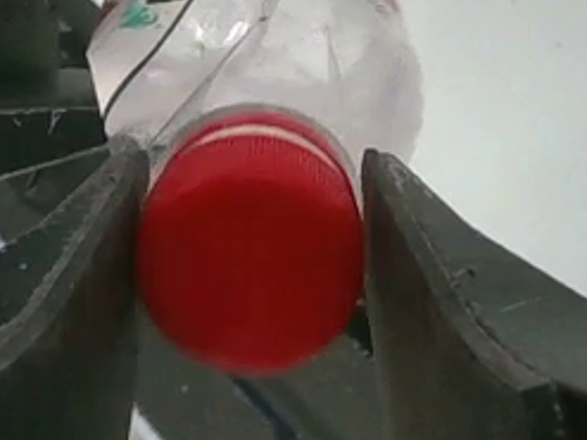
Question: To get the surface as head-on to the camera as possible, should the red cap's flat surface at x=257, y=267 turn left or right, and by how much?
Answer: turn it left by 1 degree

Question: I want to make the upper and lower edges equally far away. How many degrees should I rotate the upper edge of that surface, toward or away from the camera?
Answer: turn it away from the camera by 17 degrees

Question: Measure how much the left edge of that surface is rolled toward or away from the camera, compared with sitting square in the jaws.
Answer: toward the camera by 2 degrees

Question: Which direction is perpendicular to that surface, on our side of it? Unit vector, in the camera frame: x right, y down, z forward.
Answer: x=0.05, y=0.24, z=-0.97

